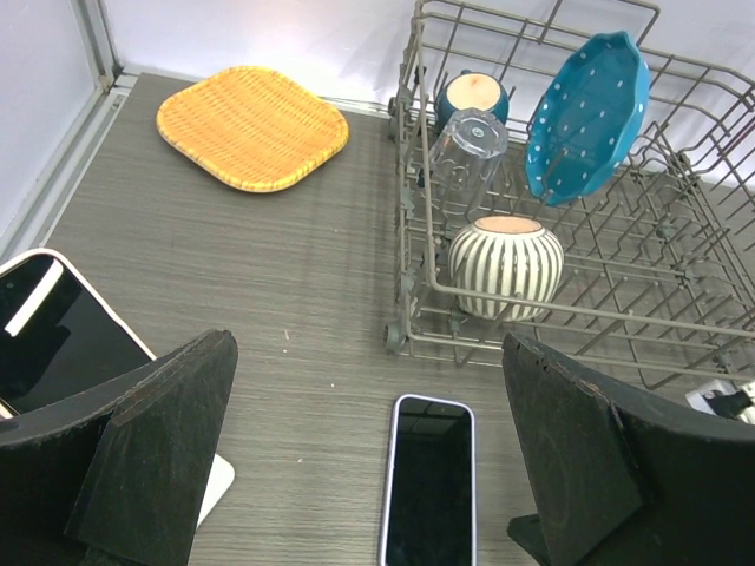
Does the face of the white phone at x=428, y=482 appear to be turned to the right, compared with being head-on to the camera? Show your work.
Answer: Normal (right, down, forward): (0.19, -0.55, -0.81)
Result: Yes.
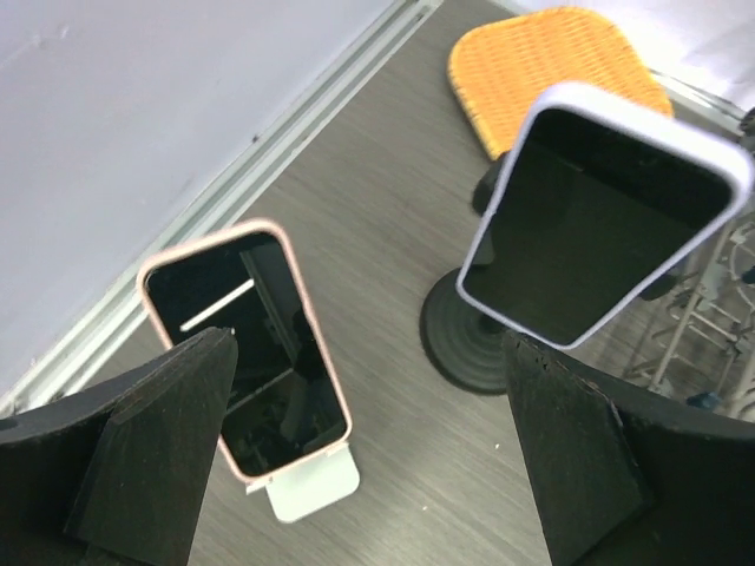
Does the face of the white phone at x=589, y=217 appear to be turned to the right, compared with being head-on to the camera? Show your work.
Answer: Normal (right, down, forward): (-0.52, 0.74, -0.42)
Result: No.
